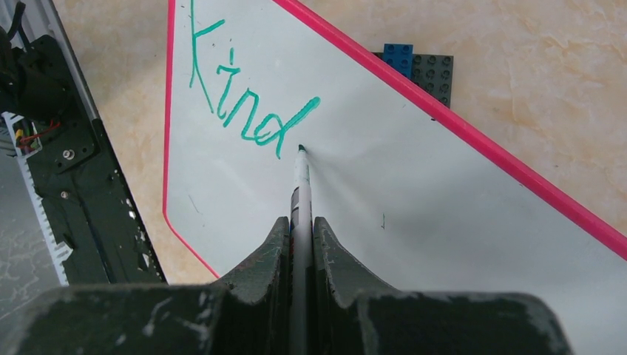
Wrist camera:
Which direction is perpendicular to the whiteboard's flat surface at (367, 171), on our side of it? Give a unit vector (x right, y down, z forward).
x=-0.57, y=0.46, z=-0.68

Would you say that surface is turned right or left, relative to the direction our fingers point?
Left.

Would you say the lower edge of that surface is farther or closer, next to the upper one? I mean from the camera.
Farther.

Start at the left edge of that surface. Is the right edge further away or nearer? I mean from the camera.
Nearer.

